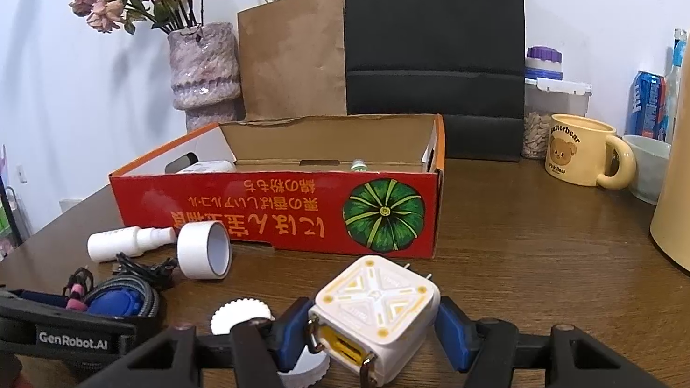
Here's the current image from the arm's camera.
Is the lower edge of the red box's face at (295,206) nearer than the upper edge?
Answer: no
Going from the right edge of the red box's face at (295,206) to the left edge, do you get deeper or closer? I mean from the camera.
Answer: deeper
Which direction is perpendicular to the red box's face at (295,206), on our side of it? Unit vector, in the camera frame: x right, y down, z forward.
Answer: [-0.23, 0.44, -0.87]
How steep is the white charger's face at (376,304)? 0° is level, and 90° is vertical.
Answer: 8°
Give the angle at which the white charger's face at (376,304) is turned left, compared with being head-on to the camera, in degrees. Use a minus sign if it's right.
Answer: 0
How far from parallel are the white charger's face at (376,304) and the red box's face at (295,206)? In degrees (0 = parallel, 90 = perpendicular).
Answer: 85°
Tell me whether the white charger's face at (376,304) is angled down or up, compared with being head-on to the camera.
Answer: up
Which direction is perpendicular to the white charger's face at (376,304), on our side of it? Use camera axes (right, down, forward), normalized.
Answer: [-0.05, -0.85, -0.52]
